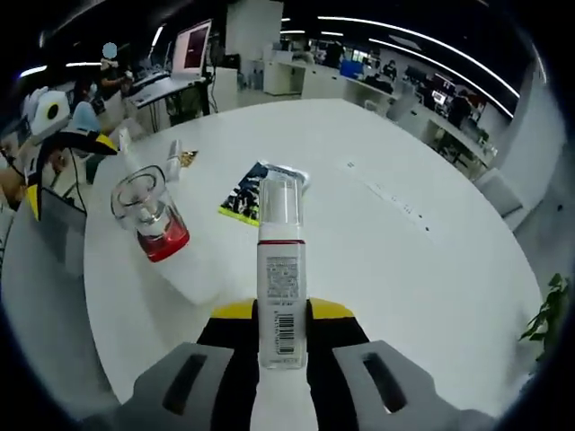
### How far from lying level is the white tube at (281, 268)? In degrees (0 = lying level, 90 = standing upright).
22°

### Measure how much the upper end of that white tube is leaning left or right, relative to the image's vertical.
left by 1°

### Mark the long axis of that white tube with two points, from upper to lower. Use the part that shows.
(279, 165) and (284, 370)

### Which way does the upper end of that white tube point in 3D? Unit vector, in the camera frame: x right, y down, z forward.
(-0.03, -0.95, 0.30)

